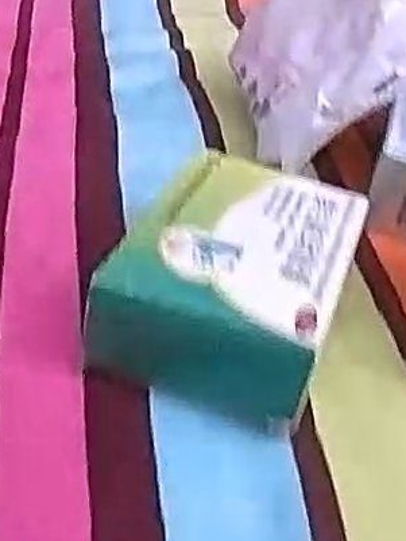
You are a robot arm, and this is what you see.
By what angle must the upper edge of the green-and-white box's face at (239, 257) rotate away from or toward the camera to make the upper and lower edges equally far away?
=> Turn it toward the camera by 59 degrees
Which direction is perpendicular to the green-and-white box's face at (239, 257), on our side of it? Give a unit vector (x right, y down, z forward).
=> (0.15, -0.84, -0.53)
